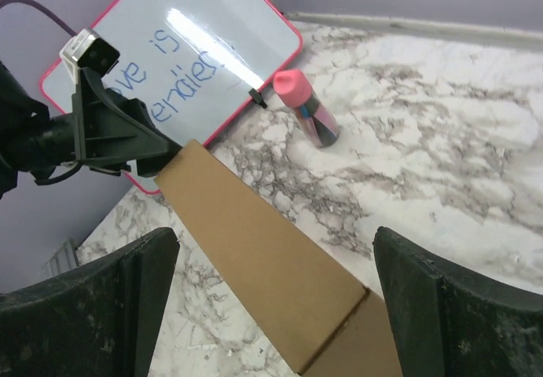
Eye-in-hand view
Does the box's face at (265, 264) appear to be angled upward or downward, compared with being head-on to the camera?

up

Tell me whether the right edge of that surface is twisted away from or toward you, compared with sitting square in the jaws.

toward

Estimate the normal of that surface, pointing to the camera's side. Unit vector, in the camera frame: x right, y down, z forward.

[-0.48, -0.54, -0.69]

